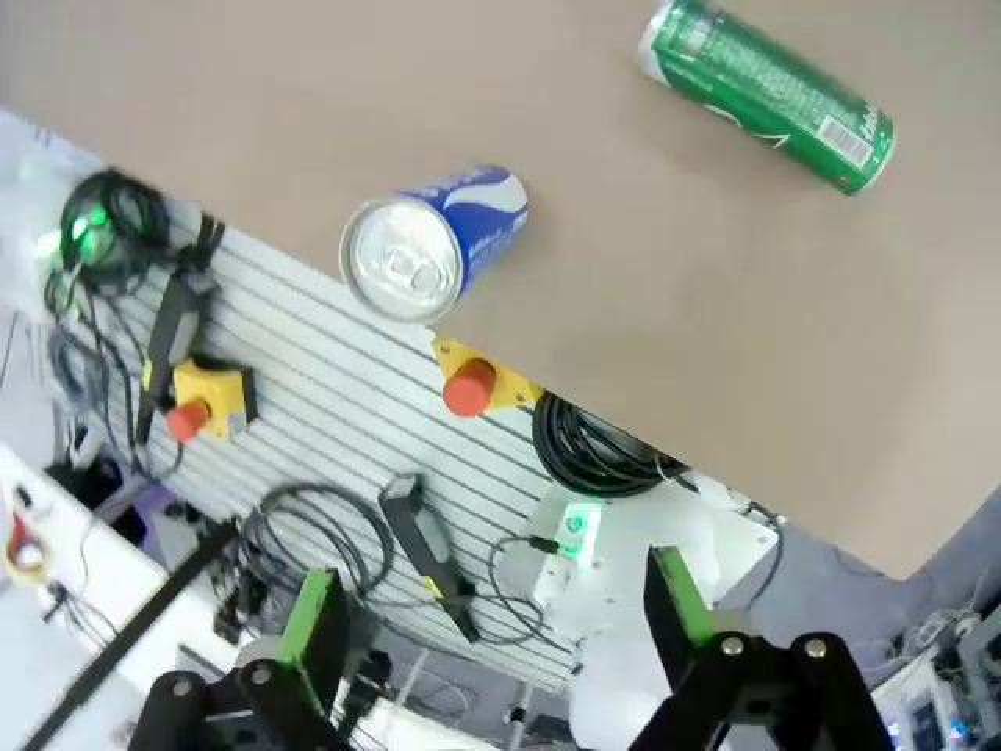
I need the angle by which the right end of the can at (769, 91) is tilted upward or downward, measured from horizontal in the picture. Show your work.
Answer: Ends: right (884, 168); left (646, 27)
Result: Downward by 31 deg
